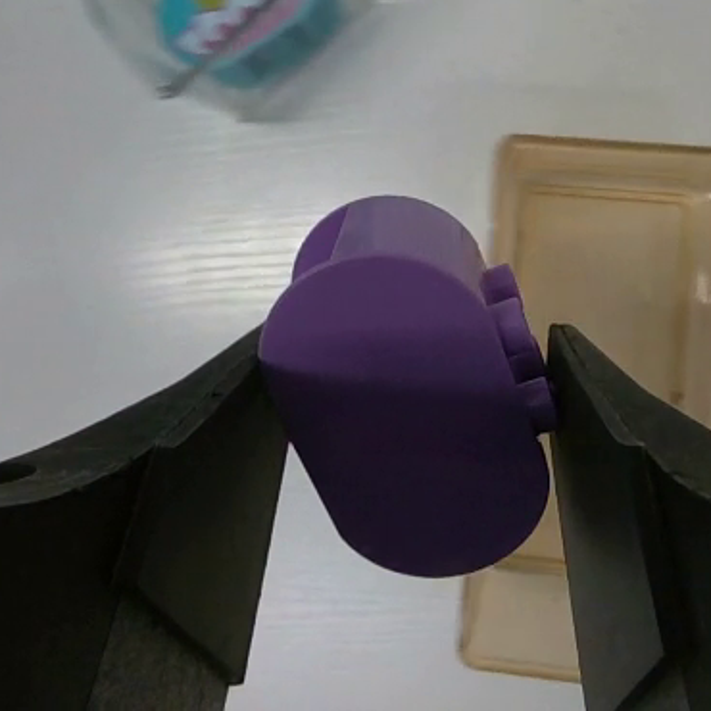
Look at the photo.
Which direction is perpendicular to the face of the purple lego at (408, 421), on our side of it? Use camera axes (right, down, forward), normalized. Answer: [-0.17, 0.44, -0.88]
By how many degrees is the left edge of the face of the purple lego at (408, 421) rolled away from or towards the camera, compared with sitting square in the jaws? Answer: 3 degrees away.
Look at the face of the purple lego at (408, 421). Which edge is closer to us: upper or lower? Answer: Upper.
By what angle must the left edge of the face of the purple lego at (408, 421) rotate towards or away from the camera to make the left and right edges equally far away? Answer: Turn it 7 degrees towards the camera.
